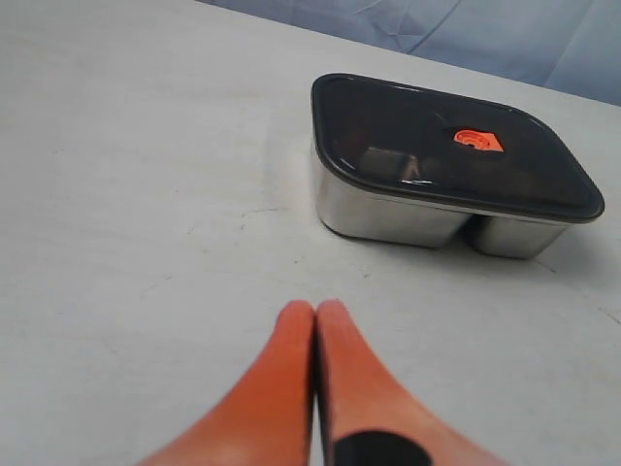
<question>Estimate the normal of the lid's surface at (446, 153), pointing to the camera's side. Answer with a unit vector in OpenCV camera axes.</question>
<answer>[0.22, -0.71, -0.67]</answer>
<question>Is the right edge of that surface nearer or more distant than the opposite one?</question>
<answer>more distant</answer>
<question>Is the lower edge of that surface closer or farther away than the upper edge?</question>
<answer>closer</answer>
